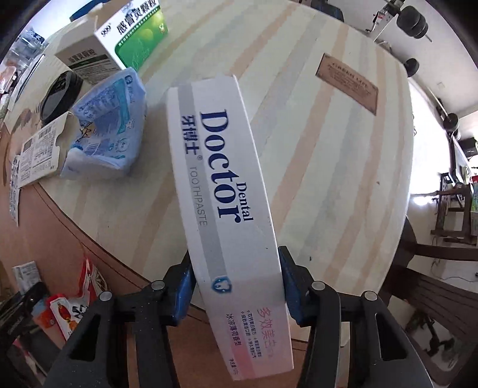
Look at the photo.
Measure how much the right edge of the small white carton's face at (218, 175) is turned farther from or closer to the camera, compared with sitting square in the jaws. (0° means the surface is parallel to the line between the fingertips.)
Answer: 3° farther.
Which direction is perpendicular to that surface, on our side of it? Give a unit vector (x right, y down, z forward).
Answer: (0.08, -0.02, -1.00)
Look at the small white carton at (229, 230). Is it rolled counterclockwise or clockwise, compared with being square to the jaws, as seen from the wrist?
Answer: CCW.
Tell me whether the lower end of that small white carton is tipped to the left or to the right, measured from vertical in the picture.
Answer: Right.
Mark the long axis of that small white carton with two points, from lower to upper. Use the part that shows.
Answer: (266, 376) and (197, 80)
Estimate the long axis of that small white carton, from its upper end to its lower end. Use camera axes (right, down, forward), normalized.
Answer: (0.22, 0.97, -0.06)
